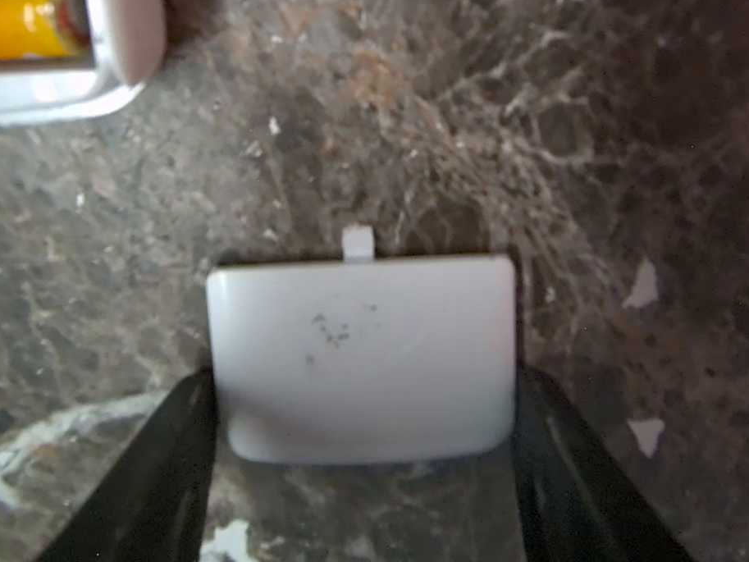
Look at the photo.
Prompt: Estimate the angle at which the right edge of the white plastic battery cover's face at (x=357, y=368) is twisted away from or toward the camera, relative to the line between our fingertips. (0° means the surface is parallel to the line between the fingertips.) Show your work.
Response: Normal (right, down, forward): (0.02, 0.46, -0.89)
Line between the fingertips: (1.00, -0.01, 0.04)
Result: toward by 1°

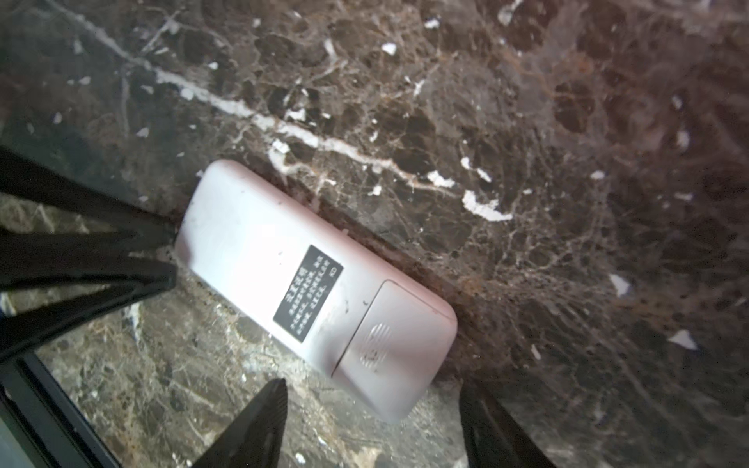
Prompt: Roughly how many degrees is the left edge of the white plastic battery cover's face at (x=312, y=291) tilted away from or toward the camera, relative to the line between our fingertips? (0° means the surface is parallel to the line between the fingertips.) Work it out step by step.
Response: Normal (right, down, forward): (-0.19, 0.01, -0.98)
Line between the fingertips: (1.00, 0.00, 0.02)
Result: away by 12°

